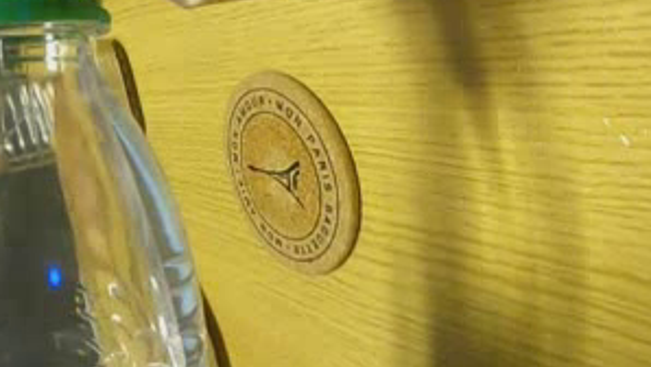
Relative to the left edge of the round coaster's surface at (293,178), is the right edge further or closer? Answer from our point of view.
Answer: closer
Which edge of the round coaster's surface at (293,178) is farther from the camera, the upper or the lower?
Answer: the lower edge
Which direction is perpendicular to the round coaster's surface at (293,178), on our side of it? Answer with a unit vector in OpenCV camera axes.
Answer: [-0.79, 0.20, -0.58]
